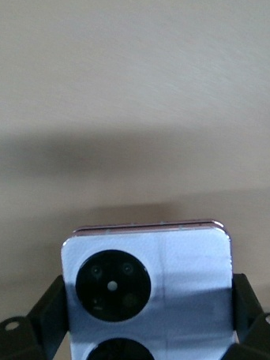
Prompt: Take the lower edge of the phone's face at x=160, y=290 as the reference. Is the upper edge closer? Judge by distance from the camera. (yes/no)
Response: Yes.

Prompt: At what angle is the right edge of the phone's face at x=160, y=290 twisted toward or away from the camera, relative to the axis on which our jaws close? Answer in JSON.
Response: {"direction": "away", "degrees": 3}

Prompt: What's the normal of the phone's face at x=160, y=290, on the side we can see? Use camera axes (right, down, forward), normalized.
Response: [-0.06, 0.10, -0.99]

